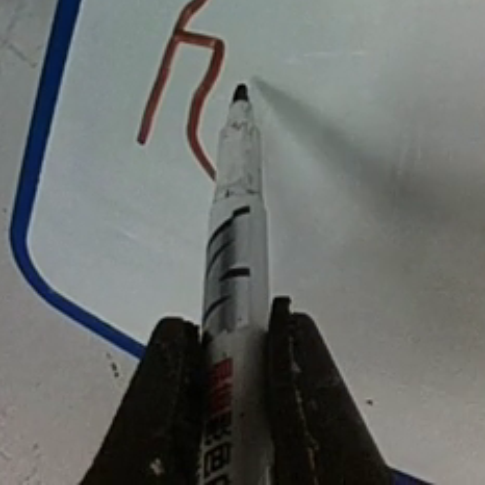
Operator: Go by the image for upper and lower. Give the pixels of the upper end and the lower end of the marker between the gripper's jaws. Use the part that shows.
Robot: (240, 86) and (233, 484)
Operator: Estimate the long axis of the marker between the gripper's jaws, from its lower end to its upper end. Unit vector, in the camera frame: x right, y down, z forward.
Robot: (0.00, -0.69, 0.72)
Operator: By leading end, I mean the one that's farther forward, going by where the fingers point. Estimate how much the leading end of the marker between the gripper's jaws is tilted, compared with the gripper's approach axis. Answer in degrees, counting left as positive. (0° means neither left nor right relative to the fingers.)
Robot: -1
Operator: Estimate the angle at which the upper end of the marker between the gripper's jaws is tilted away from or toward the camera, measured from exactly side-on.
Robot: 47 deg away from the camera.
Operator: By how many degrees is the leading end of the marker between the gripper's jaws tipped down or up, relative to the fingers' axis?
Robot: 3 deg down.
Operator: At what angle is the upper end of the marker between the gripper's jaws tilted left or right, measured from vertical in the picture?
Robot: 1 deg right.
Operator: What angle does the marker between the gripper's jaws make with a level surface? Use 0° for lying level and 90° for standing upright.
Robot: 26 deg.
